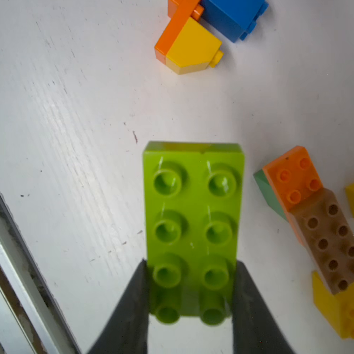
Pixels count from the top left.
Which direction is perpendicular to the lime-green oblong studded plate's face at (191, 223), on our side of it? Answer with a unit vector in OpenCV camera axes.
(0.00, 0.36, -0.93)
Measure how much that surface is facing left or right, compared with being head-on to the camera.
right by 3°
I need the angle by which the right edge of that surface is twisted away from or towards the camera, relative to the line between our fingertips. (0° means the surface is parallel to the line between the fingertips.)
away by 2°
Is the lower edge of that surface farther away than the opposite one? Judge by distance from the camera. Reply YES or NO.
YES
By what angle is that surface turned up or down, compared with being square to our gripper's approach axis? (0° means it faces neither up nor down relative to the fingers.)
up by 14°
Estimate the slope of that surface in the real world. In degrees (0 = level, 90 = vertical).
9°
